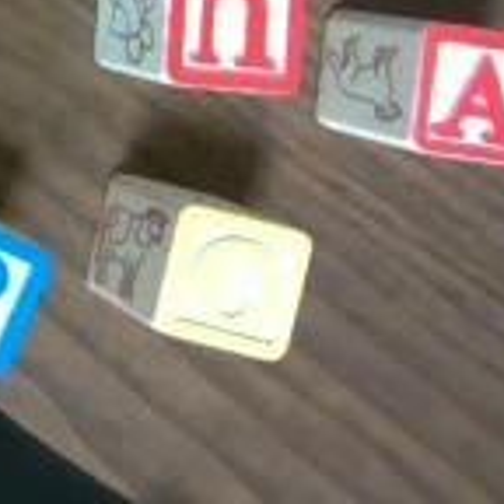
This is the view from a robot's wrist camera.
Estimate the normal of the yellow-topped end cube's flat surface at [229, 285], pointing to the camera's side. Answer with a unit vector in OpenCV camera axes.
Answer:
(0.53, 0.26, -0.81)
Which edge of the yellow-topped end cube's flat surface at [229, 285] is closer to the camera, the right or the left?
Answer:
left
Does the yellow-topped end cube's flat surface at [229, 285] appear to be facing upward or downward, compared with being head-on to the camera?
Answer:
down
